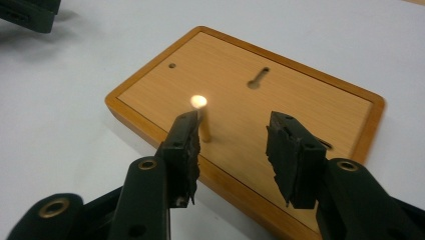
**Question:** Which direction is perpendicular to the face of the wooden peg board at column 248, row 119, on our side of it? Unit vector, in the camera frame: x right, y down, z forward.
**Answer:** [-0.03, -0.55, -0.83]

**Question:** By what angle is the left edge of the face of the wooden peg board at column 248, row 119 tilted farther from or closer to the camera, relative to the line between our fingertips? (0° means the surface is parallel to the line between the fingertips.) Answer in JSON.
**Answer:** {"direction": "farther", "degrees": 2}

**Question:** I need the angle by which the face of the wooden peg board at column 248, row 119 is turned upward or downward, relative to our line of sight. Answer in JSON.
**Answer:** {"direction": "up", "degrees": 34}

